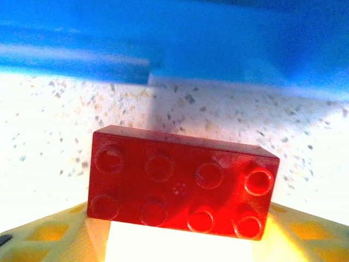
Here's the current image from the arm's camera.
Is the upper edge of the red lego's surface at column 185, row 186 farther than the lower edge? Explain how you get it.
Normal (right, down, forward): (-0.03, 0.09, -1.00)
Result: No.
